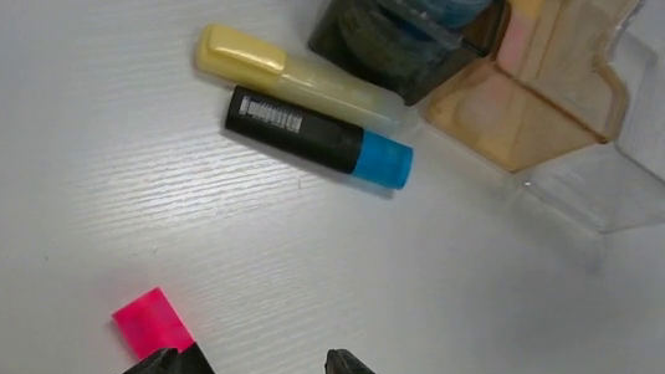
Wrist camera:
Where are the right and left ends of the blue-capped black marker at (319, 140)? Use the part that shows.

(409, 174) and (228, 106)

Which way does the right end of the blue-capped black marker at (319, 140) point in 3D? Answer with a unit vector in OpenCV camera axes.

(0.92, 0.33, 0.23)

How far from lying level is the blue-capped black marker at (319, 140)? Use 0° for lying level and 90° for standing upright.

4°

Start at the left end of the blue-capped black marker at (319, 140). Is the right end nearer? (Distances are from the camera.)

nope

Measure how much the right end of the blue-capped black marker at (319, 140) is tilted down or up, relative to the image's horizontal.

down by 21°

